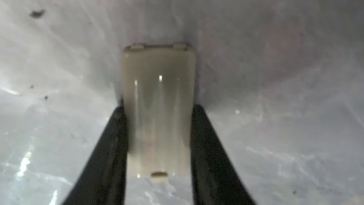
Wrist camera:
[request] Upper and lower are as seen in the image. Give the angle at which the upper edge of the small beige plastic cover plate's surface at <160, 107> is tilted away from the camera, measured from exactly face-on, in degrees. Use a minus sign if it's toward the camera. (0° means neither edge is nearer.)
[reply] -46
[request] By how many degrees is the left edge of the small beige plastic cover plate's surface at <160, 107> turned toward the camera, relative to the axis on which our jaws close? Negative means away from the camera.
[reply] 2
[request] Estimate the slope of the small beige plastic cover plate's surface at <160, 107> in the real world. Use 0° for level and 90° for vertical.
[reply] 14 degrees
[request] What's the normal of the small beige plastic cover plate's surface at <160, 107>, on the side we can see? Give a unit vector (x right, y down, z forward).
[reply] (0.13, 0.70, -0.70)
